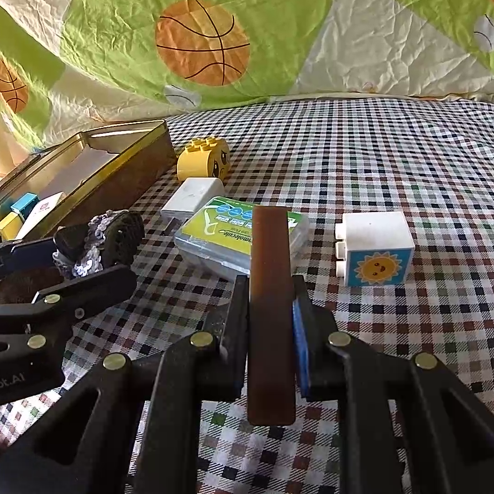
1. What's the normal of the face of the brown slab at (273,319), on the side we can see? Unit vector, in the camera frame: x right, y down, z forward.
[-0.07, -0.52, -0.85]
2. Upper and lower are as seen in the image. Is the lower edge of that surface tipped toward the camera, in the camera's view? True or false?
True.
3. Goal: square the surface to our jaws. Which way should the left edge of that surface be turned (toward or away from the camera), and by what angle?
Turn it 1 degree toward the camera.
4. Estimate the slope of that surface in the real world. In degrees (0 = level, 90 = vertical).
16 degrees.
